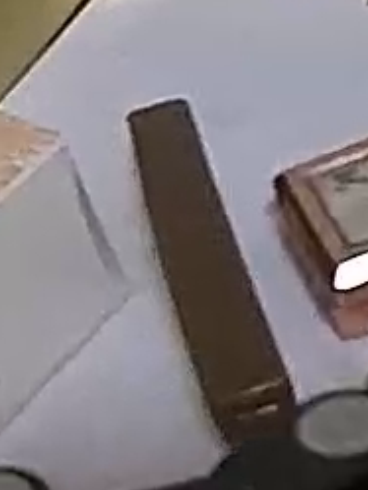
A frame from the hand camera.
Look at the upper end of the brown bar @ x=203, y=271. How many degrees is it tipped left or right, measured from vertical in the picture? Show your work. Ends: upper x=148, y=105; lower x=267, y=435
Result: 20 degrees left
